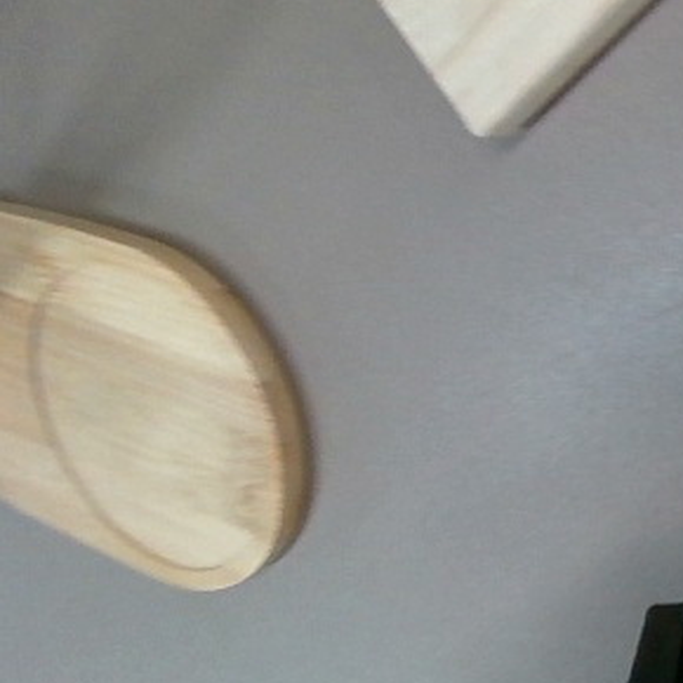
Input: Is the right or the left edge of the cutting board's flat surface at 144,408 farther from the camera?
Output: the left edge
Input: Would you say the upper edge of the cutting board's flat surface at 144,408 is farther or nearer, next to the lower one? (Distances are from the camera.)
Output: nearer
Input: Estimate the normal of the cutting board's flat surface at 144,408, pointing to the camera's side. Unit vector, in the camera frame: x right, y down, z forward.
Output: (-0.70, 0.30, -0.65)
